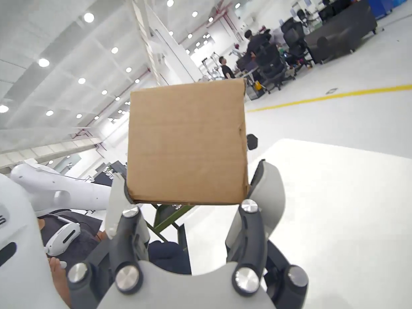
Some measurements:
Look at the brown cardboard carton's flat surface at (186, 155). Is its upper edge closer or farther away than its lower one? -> Farther away
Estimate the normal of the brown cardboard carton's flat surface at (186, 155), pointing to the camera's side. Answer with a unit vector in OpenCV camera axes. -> (-0.04, -0.16, -0.99)
